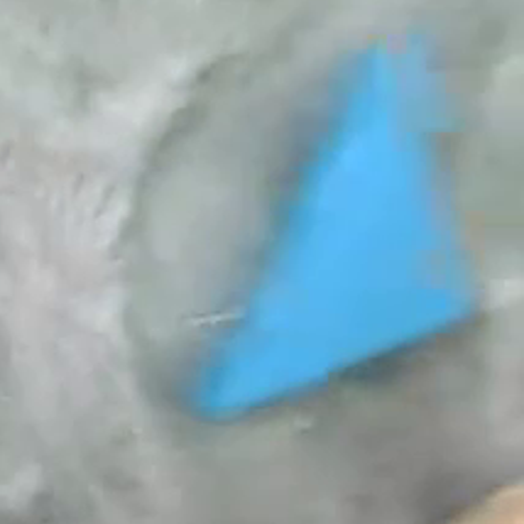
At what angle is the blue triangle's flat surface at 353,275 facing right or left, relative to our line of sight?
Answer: 28 degrees right
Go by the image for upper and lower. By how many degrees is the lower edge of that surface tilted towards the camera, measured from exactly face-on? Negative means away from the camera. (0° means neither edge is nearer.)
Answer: -6
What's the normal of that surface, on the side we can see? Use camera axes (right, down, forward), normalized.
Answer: x=0.41, y=0.08, z=-0.91
